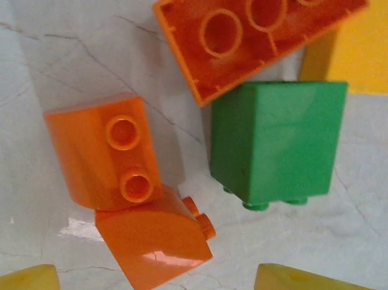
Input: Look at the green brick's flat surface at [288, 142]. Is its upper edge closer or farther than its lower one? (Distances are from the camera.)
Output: Closer
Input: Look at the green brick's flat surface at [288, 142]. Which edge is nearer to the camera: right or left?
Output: The left edge
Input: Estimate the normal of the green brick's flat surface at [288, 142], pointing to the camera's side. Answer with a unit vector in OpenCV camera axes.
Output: (0.32, 0.22, -0.92)
